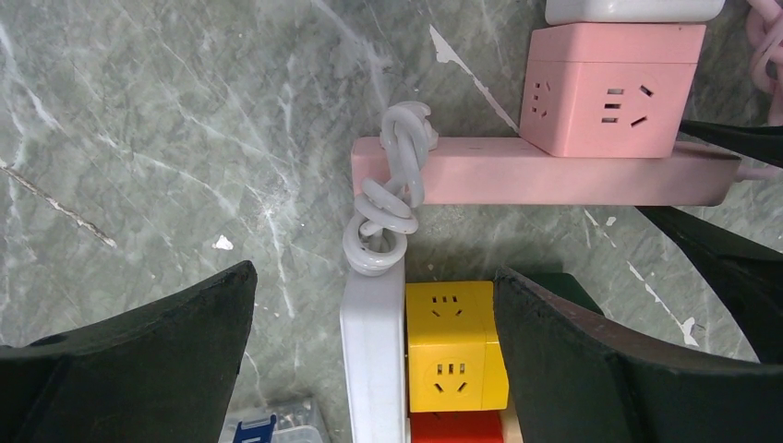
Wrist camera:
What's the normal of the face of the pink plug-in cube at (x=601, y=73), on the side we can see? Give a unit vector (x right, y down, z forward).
x=0.03, y=0.39, z=-0.92
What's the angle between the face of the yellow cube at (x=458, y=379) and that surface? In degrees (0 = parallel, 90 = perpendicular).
1 degree.
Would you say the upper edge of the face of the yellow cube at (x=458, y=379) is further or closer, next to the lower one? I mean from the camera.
Closer.
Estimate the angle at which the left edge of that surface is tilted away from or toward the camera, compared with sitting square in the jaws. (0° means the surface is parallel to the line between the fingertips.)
2 degrees toward.
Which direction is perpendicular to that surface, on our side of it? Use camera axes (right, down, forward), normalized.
x=0.03, y=0.37, z=-0.93
